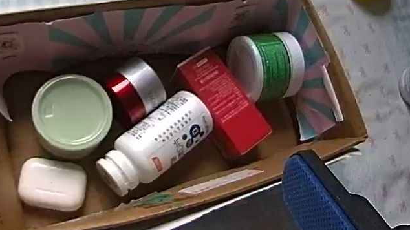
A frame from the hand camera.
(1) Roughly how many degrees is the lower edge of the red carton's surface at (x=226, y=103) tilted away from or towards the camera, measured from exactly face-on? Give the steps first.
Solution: Normal (right, down, forward): [0.26, -0.27, -0.93]
Result: 19 degrees towards
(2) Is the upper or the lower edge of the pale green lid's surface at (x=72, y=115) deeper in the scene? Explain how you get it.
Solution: Normal (right, down, forward): [0.35, -0.30, -0.89]
Result: Upper
